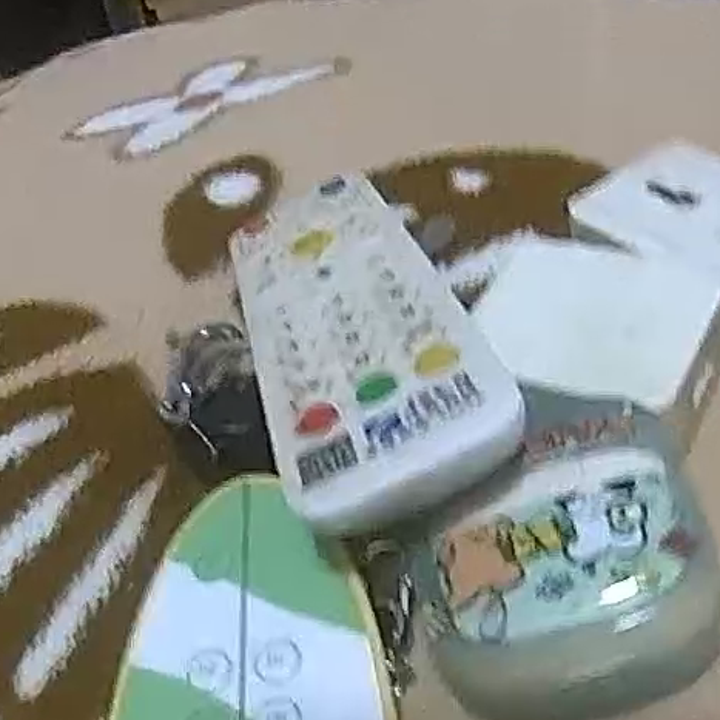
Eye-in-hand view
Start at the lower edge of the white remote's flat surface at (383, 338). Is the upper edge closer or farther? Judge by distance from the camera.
Farther
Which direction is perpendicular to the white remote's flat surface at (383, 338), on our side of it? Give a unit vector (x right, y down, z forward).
x=-0.42, y=-0.77, z=-0.48
